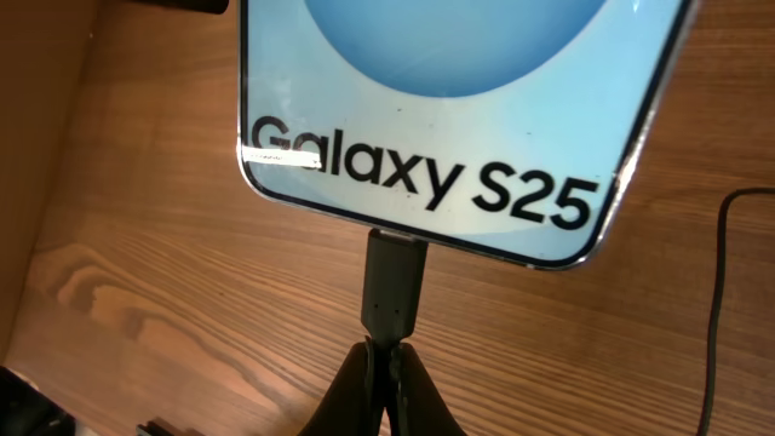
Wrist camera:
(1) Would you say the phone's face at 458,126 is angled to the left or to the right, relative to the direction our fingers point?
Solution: left
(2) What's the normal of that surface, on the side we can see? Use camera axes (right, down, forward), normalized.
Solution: [-0.30, 0.27, -0.91]
